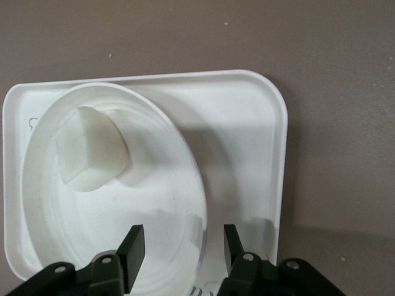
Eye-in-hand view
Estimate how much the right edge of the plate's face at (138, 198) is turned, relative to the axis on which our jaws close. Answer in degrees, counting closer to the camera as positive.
24
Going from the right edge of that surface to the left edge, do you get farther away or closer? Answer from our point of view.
farther away
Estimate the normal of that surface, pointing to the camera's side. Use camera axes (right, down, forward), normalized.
x=-0.41, y=0.05, z=-0.91
